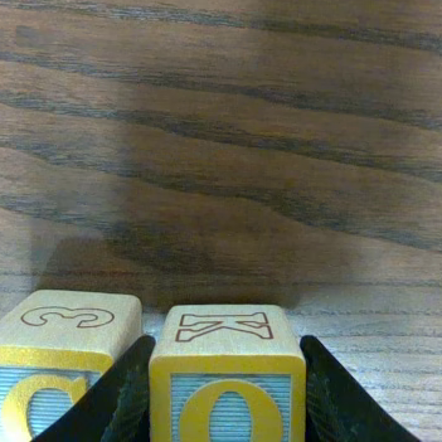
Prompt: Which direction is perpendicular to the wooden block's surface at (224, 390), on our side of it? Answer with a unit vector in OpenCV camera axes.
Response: x=0.01, y=0.11, z=-0.99

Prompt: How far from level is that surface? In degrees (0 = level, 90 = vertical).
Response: 4°

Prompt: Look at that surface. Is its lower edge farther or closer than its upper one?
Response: farther

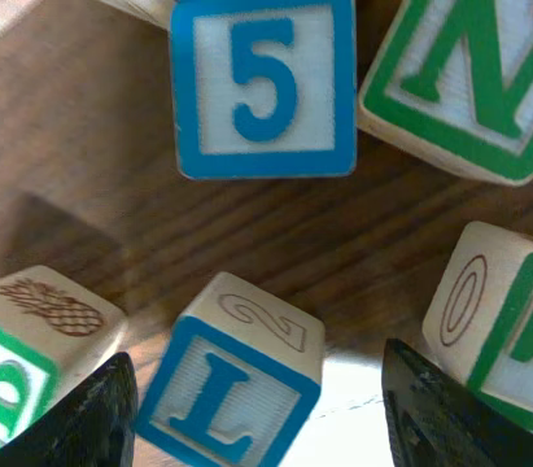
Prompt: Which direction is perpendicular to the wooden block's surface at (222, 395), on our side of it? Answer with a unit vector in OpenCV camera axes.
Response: x=-0.14, y=0.19, z=-0.97

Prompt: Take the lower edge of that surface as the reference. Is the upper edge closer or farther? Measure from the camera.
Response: closer

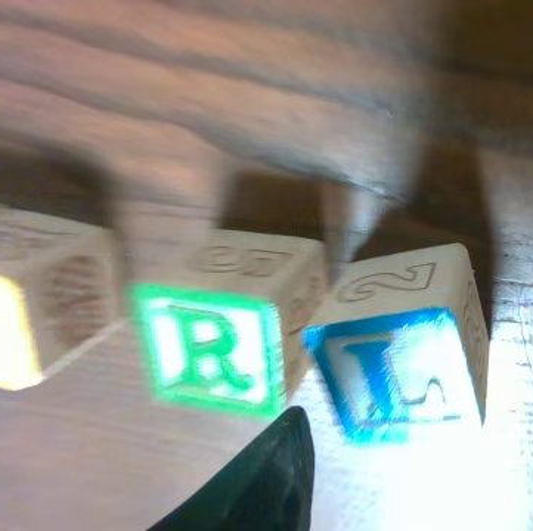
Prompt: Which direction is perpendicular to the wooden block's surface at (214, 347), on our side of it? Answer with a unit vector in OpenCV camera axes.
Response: x=-0.43, y=0.39, z=-0.82

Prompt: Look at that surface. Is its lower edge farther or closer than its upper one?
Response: farther

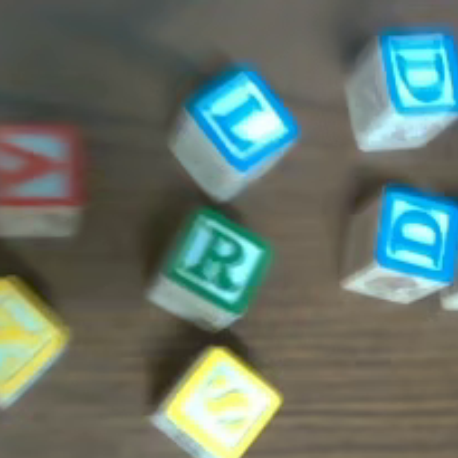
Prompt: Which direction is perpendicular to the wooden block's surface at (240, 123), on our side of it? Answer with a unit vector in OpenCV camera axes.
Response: x=0.26, y=-0.31, z=-0.91

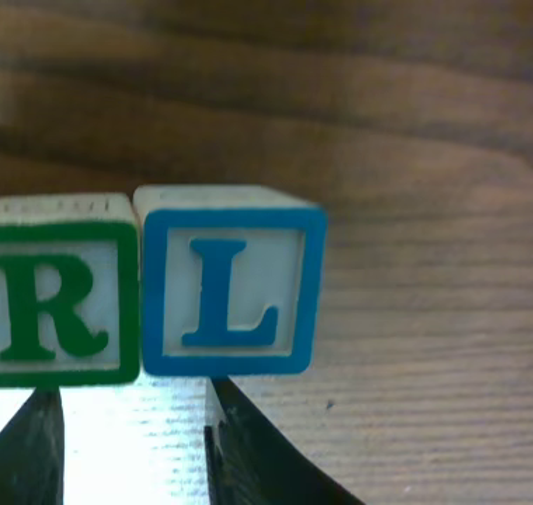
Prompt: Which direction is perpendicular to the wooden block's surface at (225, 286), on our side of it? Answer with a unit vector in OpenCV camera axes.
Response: x=0.33, y=0.24, z=-0.91

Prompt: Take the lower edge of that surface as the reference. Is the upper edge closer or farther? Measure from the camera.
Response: closer

